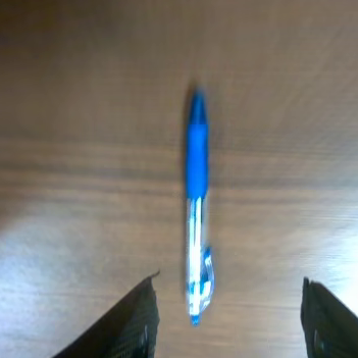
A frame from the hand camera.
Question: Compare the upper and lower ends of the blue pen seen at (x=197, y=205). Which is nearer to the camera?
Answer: The upper end

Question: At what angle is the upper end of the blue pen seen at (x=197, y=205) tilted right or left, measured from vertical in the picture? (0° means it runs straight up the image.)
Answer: 1° left

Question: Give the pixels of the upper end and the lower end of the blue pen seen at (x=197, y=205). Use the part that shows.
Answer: (x=195, y=91) and (x=199, y=325)

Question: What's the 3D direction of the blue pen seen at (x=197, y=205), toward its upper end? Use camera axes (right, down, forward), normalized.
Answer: [-0.04, -0.93, -0.37]

